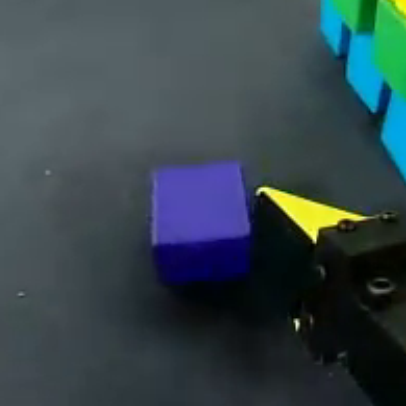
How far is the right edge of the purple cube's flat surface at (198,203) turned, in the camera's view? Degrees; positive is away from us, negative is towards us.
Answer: -5
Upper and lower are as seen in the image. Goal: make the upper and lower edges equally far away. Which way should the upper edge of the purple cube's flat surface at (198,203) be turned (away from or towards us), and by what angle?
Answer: turn it towards us by 35 degrees
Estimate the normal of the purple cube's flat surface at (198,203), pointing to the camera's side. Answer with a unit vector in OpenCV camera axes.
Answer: [-0.06, -0.57, -0.82]
